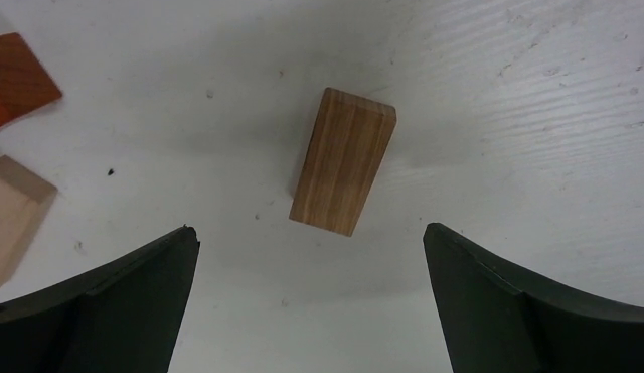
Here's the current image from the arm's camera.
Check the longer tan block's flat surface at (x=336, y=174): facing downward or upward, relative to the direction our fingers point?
Up
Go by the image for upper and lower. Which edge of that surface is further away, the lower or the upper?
The lower edge
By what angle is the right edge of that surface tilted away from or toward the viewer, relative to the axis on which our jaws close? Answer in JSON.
{"direction": "toward", "degrees": 6}
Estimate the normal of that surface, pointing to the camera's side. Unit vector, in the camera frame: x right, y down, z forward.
[-0.11, 0.52, -0.85]
